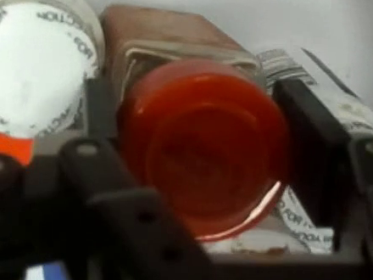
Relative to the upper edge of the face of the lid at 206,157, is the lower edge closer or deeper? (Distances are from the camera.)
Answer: Deeper
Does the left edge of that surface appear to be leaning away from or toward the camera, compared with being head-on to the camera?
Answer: Toward the camera
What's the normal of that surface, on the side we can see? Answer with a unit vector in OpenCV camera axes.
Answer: (0.18, 0.31, -0.93)
